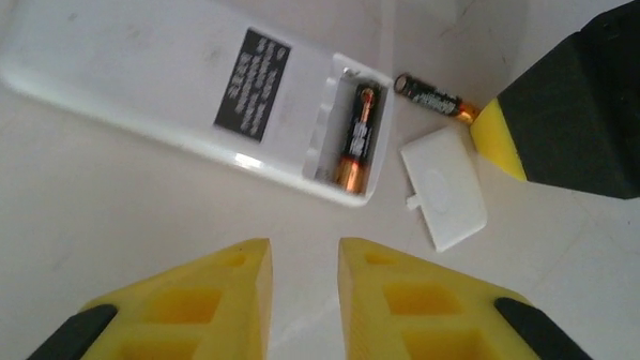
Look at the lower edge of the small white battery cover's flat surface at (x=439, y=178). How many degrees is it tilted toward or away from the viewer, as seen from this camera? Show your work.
Normal (right, down, forward): x=0.39, y=-0.02, z=-0.92
Result: 3 degrees toward the viewer

